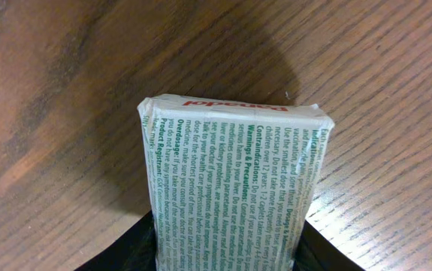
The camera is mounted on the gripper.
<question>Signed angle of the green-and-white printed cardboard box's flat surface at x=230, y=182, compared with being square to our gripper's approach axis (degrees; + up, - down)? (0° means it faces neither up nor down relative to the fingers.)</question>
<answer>12</answer>
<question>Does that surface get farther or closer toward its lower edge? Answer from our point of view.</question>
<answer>Farther.</answer>
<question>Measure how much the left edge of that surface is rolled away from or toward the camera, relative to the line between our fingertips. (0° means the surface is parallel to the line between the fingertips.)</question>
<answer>0°.</answer>
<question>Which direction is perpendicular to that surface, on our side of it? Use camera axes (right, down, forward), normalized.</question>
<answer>(-0.04, 0.22, -0.97)</answer>
